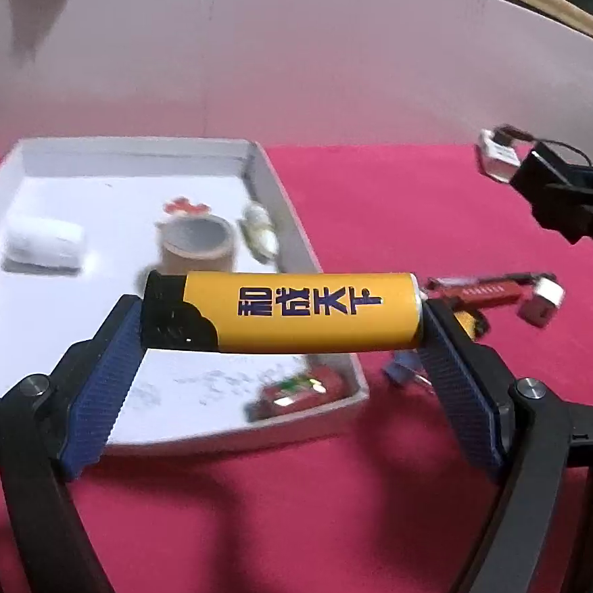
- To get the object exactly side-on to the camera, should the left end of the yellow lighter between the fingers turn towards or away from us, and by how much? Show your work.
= Ends: left [141, 310]; right [421, 309]
Axis, right to left (right, down, forward): [-1.00, 0.01, -0.06]
Result: turn it away from us by 2 degrees
